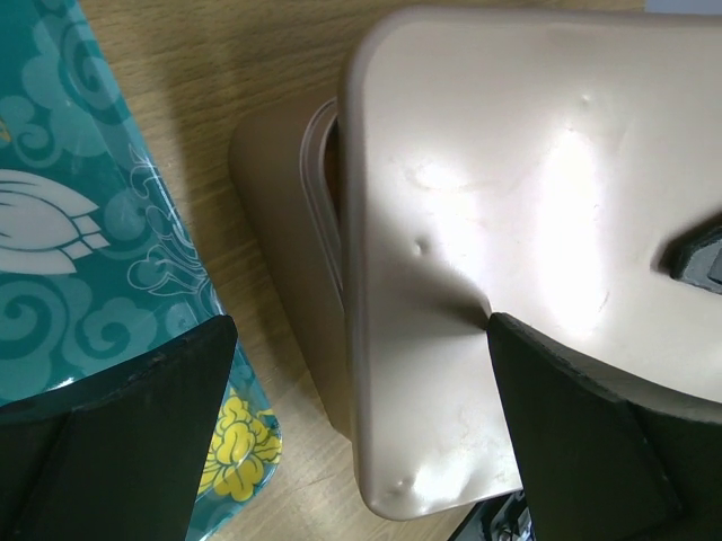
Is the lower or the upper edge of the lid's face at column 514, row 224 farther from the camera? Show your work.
Normal (right, down, forward): [0.30, 0.31, -0.90]
Result: the lower edge
